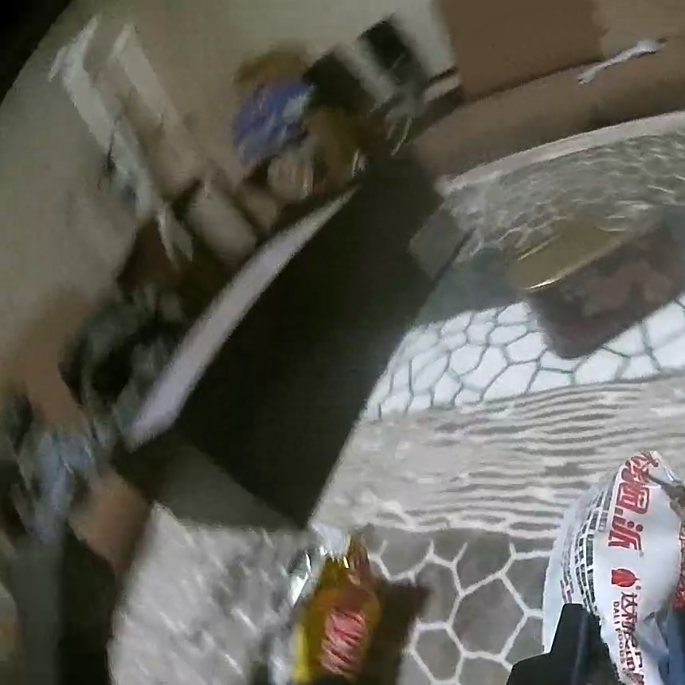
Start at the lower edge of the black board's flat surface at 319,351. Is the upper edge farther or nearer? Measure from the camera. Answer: Farther.
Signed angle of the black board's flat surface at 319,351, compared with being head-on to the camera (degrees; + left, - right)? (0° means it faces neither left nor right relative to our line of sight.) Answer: -37
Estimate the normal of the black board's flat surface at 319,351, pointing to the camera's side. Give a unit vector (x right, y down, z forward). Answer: x=0.63, y=-0.18, z=-0.75
